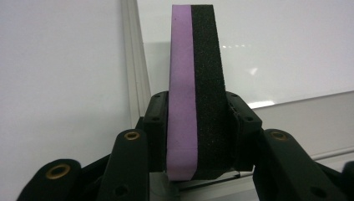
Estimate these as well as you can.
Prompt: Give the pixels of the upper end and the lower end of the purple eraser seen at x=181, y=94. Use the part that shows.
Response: x=179, y=5 and x=183, y=180

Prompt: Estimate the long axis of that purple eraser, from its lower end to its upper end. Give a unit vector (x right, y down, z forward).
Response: x=-0.01, y=-0.91, z=0.41

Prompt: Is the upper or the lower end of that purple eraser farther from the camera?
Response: The upper end.

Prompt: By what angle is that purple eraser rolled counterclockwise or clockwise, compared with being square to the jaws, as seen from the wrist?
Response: 1° counterclockwise.

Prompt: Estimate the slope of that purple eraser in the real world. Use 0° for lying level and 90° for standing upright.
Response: 4°.

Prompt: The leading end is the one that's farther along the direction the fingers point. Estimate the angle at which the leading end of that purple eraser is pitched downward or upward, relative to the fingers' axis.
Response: 48° upward.

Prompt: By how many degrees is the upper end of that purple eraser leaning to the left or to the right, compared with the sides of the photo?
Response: 1° to the left.

